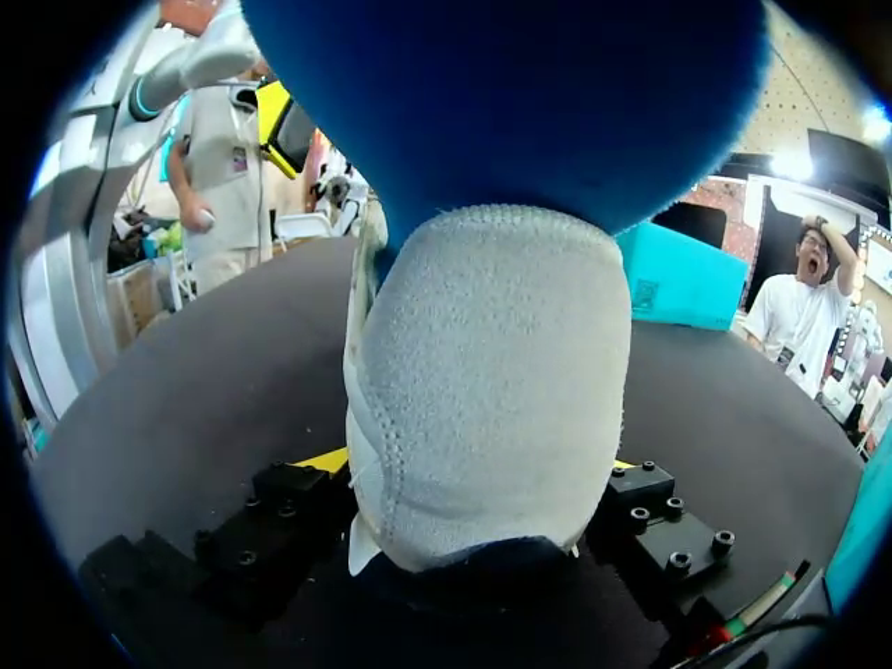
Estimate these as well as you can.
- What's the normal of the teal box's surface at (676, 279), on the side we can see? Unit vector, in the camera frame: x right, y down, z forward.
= [0.00, 0.46, -0.89]
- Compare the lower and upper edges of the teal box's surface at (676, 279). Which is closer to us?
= The upper edge.
